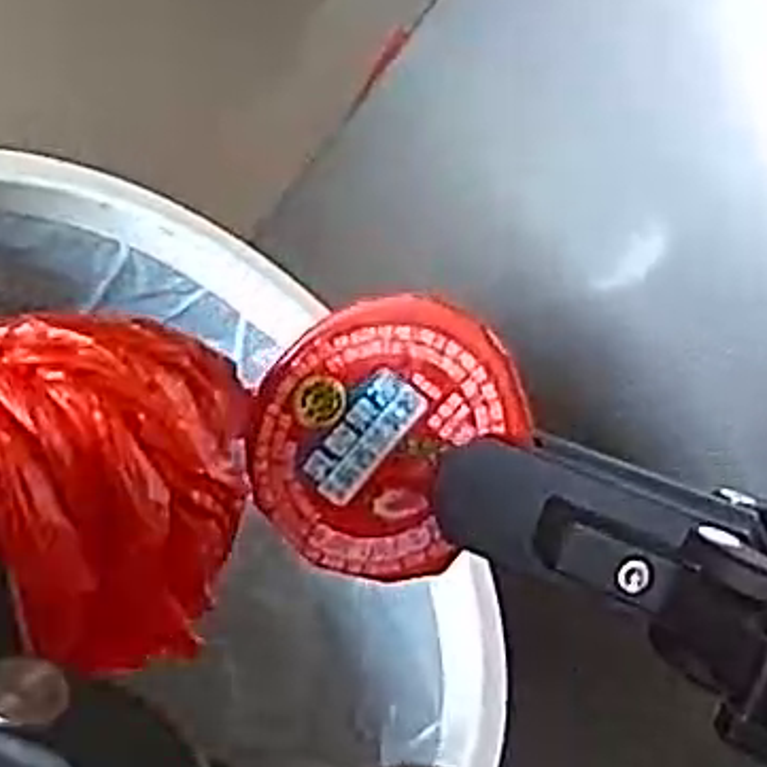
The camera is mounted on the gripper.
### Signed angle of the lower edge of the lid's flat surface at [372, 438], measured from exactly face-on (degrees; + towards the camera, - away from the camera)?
-16

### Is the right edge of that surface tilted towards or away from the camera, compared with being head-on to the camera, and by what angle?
6° away

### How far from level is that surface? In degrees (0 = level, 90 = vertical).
62°

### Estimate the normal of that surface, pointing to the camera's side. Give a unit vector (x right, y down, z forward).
(0.11, 0.23, -0.97)

